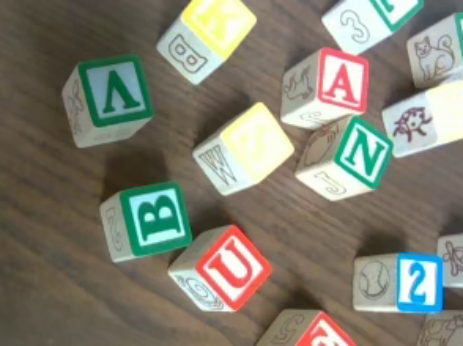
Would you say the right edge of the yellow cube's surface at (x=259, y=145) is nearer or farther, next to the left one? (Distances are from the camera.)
Farther.

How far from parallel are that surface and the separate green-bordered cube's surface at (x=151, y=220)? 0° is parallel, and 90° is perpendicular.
4 deg.

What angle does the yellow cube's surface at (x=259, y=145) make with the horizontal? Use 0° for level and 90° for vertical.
4 deg.

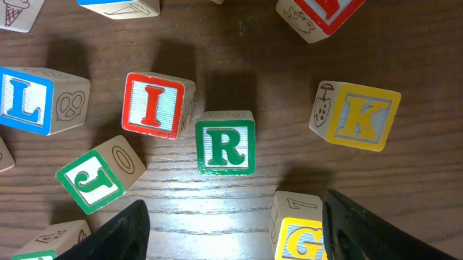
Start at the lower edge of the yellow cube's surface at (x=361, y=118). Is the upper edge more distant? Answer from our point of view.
No.

